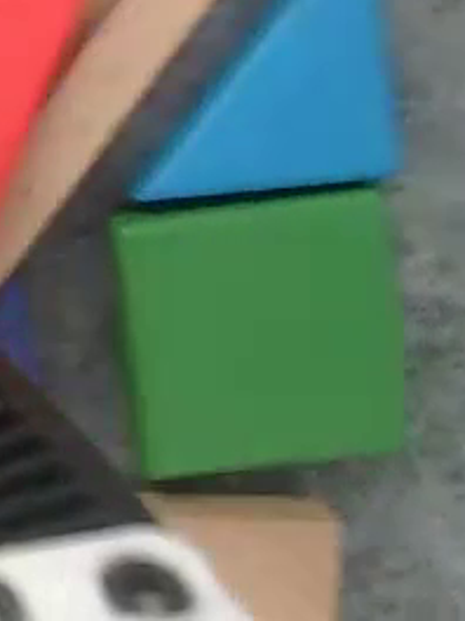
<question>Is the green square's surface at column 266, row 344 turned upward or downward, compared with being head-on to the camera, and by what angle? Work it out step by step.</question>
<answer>Normal (right, down, forward): x=0.35, y=0.26, z=-0.90
Result: down by 18 degrees</answer>
